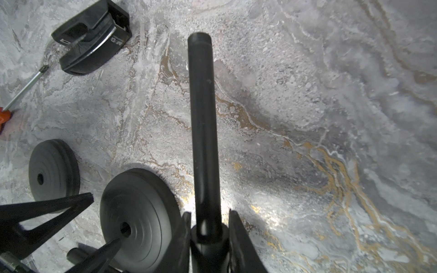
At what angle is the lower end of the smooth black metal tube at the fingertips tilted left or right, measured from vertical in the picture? 3° right
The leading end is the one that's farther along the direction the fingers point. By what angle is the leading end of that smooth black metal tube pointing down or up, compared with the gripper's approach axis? 64° up
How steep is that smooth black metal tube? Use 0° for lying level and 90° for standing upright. 1°
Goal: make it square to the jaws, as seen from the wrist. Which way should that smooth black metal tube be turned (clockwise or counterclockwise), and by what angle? Turn it 4° clockwise
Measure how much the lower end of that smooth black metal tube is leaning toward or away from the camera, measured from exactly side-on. 1° away
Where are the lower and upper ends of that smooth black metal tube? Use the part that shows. (208,242) and (199,32)
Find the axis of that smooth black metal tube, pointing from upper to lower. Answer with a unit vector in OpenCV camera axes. (0.05, 1.00, 0.02)
